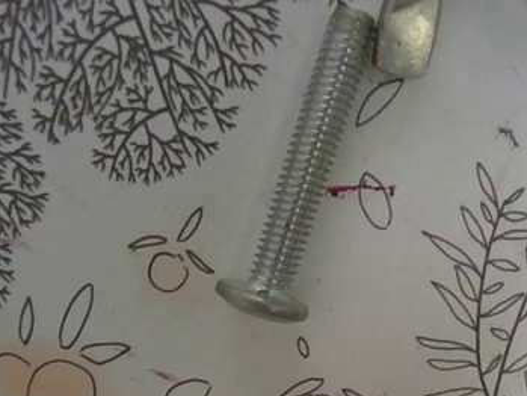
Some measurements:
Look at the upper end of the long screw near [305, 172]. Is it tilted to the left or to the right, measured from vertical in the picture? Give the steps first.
Ends: upper [356, 9]; lower [260, 317]
Result: right
